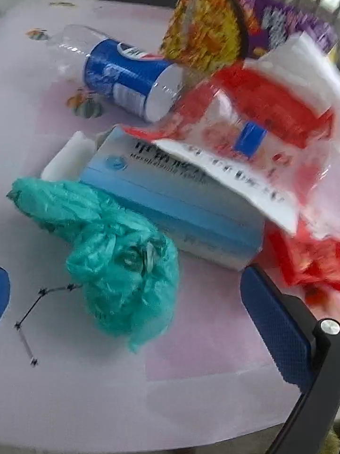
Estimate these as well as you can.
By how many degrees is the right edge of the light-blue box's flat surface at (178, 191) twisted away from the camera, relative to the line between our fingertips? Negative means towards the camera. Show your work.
Normal (right, down, forward): (0.22, -0.51, -0.83)
Line between the fingertips: (0.99, -0.01, 0.17)
Result: 5

